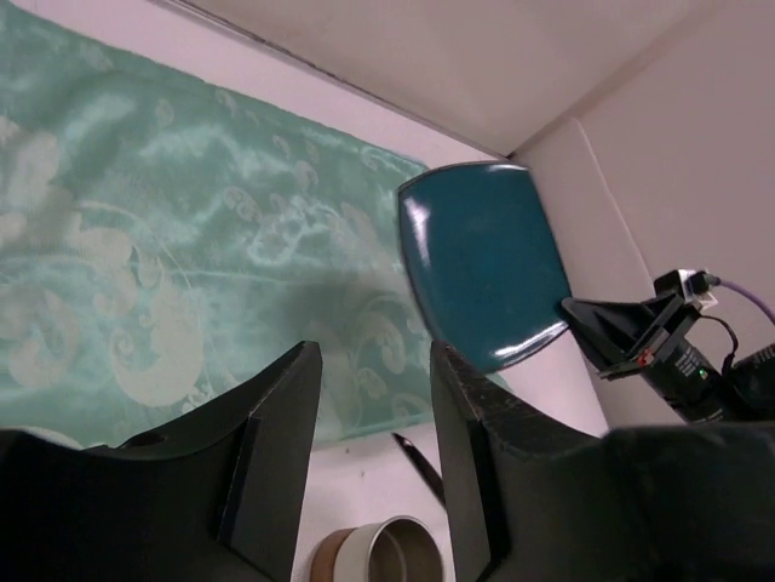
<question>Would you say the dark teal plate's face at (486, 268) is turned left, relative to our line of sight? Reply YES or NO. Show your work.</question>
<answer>Normal (right, down, forward): x=0.43, y=-0.18, z=-0.88
Result: NO</answer>
